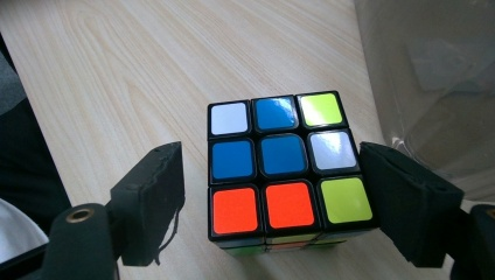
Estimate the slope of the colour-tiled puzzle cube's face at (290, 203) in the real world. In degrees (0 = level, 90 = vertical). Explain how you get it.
Normal (right, down, forward): (-0.08, -0.47, -0.88)
Up: (-0.07, -0.48, -0.88)
Result: 1°.

